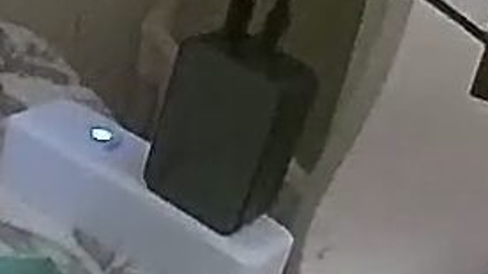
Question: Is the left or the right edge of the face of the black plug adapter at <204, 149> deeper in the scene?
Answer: left

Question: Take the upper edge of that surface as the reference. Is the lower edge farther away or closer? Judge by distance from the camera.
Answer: farther away

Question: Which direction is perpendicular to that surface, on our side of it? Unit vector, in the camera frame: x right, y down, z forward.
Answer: [-0.39, 0.24, -0.89]

